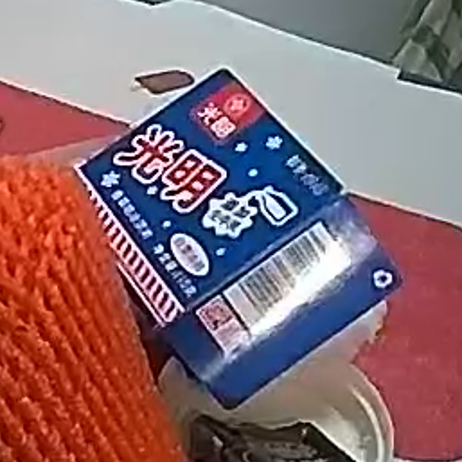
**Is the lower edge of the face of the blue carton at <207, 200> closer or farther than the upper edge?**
Closer

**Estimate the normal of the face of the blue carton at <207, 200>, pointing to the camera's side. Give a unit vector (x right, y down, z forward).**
(-0.29, -0.54, -0.79)

